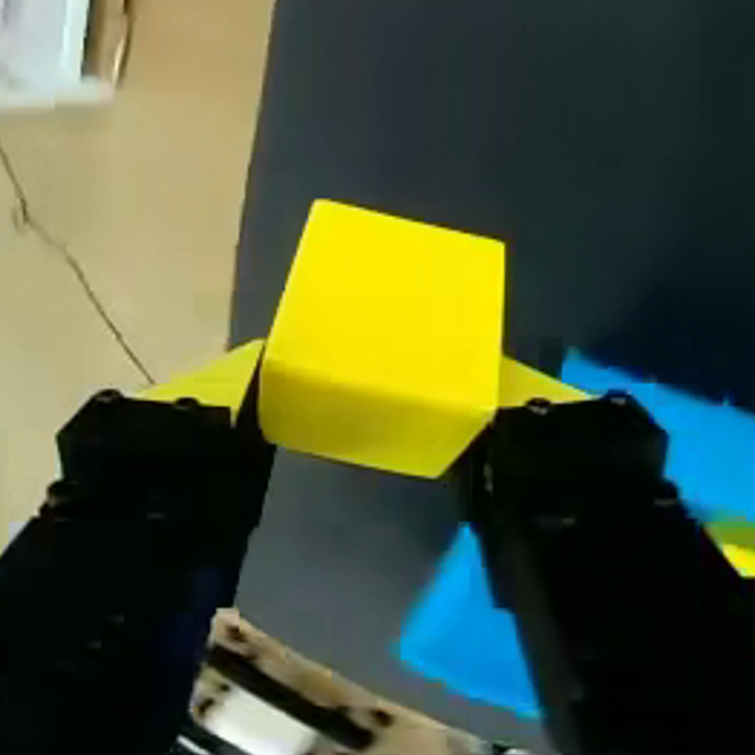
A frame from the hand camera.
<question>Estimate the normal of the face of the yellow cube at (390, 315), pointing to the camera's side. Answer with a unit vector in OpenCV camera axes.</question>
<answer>(0.13, -0.53, -0.84)</answer>
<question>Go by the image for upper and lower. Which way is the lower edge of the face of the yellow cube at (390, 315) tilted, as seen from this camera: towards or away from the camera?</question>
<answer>towards</answer>
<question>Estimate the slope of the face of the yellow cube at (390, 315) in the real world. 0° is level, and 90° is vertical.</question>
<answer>68°</answer>
